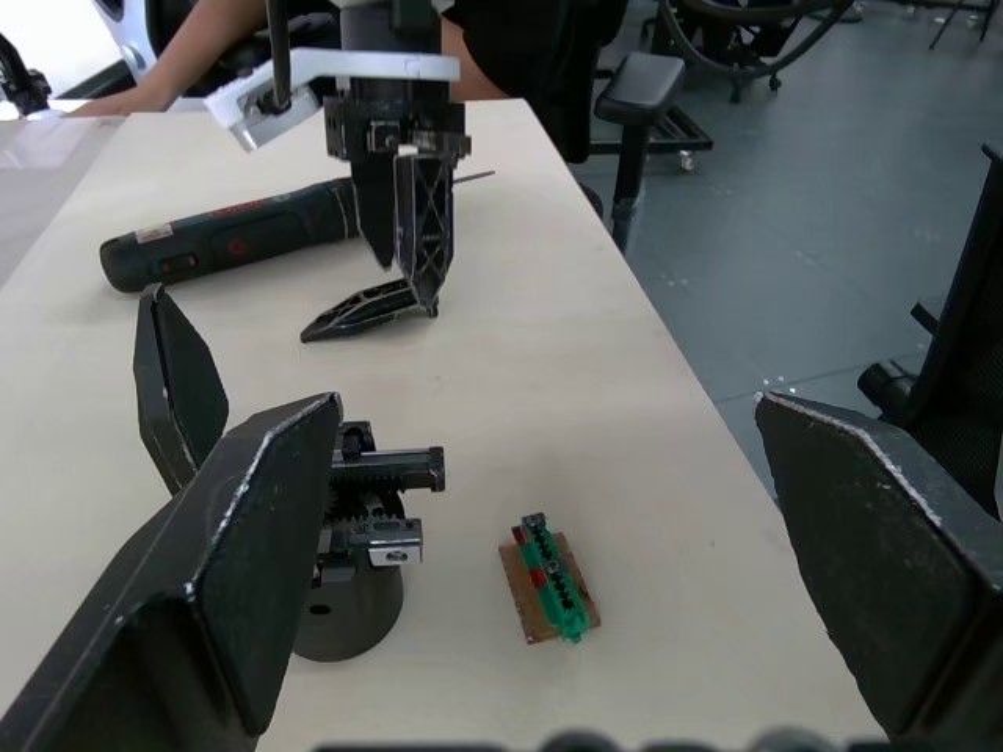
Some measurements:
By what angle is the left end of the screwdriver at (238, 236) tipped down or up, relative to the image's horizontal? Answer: 14 degrees down
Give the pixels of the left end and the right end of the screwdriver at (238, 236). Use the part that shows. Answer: (104, 271) and (358, 205)
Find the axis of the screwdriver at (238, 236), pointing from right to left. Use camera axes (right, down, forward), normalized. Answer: [-0.85, 0.35, -0.40]
